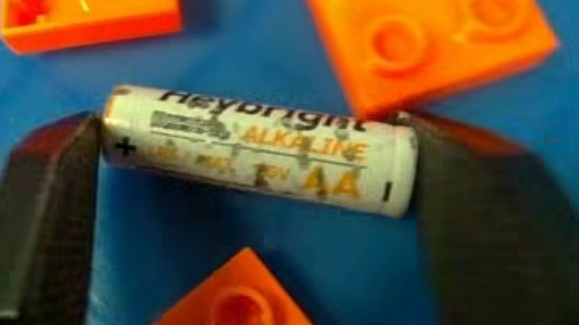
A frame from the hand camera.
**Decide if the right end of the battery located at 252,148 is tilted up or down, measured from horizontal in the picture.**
Down.

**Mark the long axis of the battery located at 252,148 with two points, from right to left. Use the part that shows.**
413,176 and 102,121

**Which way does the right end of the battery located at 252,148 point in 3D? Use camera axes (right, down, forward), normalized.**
[0.99, 0.17, 0.01]

